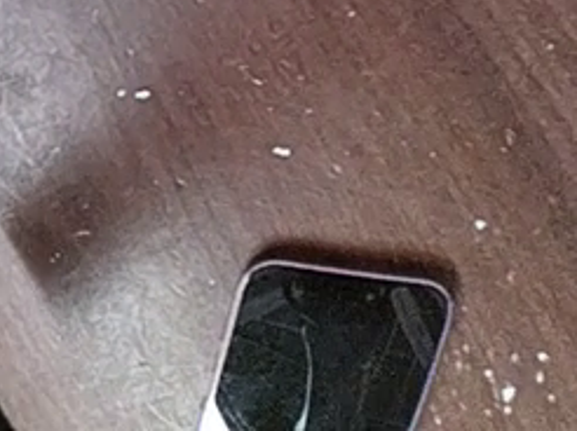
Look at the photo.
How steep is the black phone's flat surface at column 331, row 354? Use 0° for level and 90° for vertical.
1°

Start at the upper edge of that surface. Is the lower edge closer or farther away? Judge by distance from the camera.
farther away

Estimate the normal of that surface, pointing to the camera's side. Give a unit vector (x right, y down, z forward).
x=-0.03, y=0.22, z=-0.97

